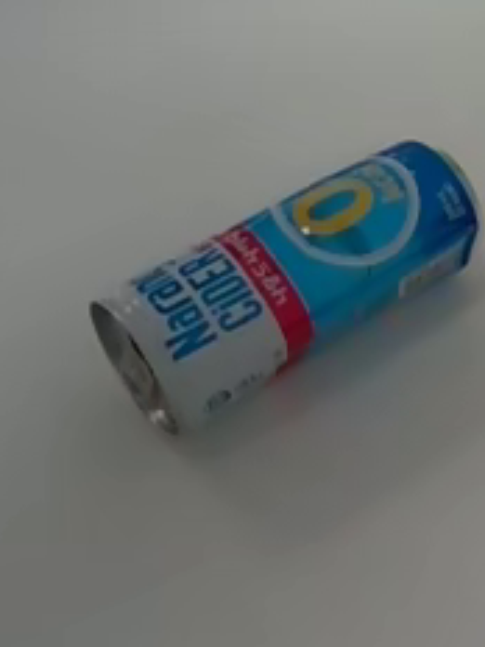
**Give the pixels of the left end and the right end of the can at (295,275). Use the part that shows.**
(119,377) and (465,178)

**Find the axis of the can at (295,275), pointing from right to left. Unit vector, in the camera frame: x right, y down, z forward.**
[-0.81, 0.49, -0.32]

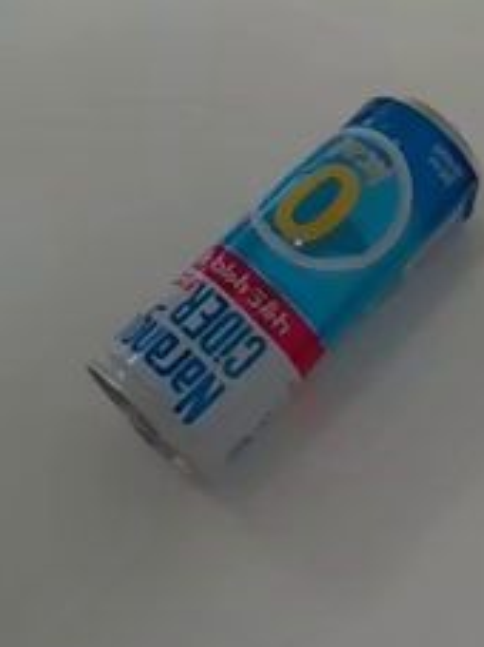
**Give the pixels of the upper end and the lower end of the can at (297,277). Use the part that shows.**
(444,119) and (148,438)

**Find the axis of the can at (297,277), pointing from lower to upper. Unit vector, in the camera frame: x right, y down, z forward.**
[0.67, -0.71, 0.22]

